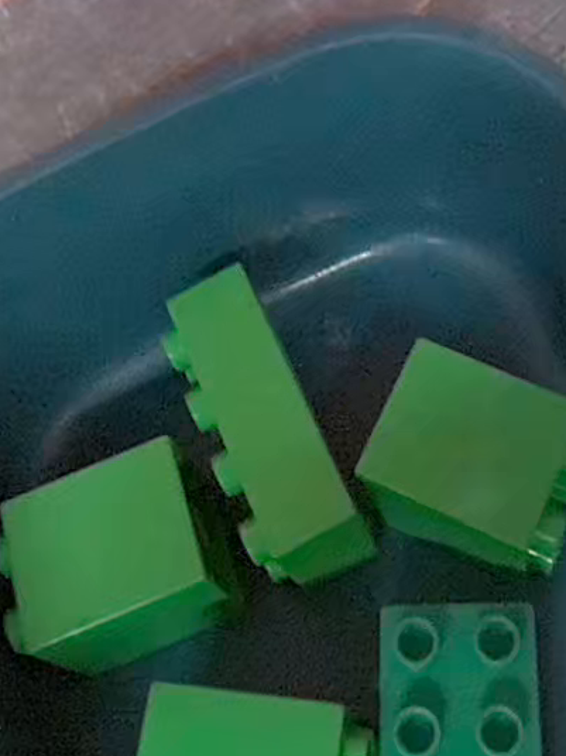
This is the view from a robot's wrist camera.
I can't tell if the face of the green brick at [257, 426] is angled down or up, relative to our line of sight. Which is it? Up.
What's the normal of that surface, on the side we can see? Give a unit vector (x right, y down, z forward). [-0.19, -0.40, -0.90]
